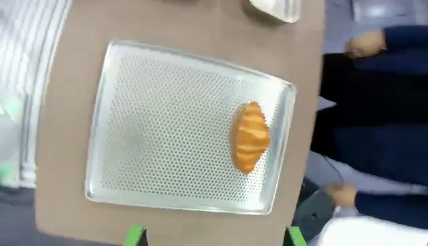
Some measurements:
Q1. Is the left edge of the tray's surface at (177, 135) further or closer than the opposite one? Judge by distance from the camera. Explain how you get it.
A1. Normal (right, down, forward): x=0.32, y=0.01, z=-0.95
Result: Closer

